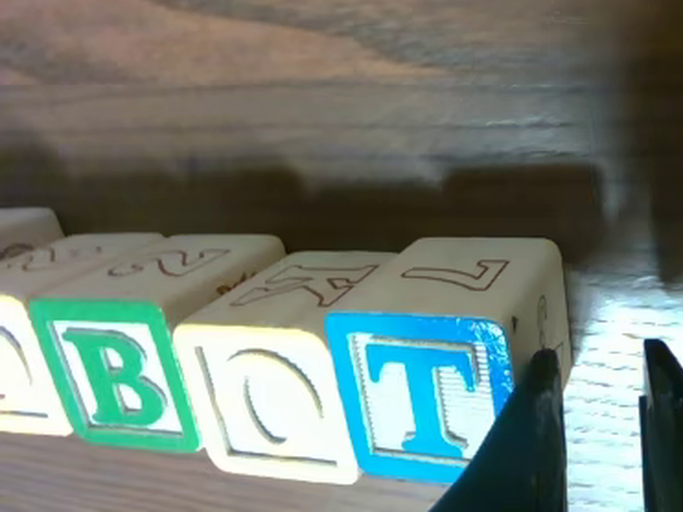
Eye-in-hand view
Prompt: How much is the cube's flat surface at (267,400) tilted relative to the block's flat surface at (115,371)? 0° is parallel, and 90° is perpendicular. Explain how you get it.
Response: Normal (right, down, forward): x=-0.51, y=0.41, z=-0.76
Other normal: x=-0.52, y=0.39, z=-0.76
Result: 1°

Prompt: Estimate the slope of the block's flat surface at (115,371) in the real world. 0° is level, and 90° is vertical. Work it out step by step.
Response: Normal (right, down, forward): x=-0.52, y=0.39, z=-0.76
Up: x=-0.54, y=0.38, z=-0.75
Result: 2°

